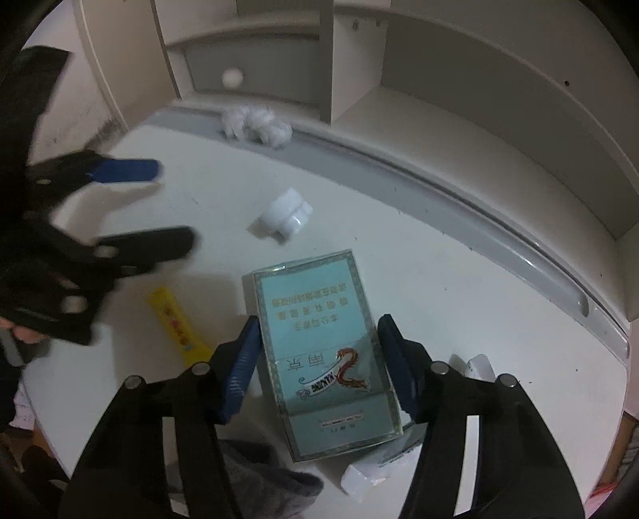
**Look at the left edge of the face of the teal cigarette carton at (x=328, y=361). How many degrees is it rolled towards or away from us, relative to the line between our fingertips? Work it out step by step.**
Normal (right, down, forward): (-0.02, -0.40, -0.92)
Line between the fingertips: (1.00, 0.00, 0.00)
Result: 1° away

